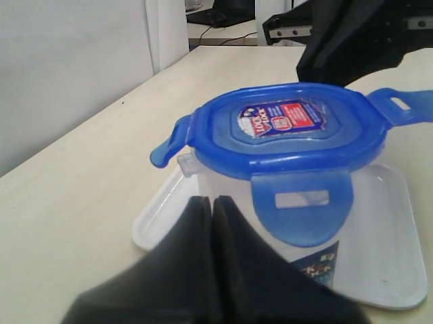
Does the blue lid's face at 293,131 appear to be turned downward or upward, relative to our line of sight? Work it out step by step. Normal (right, down, forward): [-0.10, -0.82, -0.56]
Result: upward
